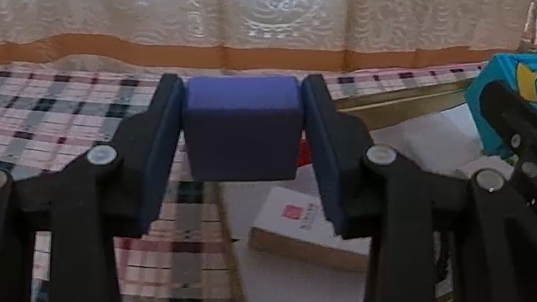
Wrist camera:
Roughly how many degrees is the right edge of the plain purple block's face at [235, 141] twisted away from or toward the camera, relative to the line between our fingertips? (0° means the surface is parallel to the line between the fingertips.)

3° toward

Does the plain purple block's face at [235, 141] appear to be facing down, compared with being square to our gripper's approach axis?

yep

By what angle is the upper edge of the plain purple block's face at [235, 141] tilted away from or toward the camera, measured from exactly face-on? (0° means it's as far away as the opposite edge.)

47° toward

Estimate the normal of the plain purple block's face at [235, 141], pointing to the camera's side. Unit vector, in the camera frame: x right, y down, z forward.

x=0.02, y=0.75, z=-0.66

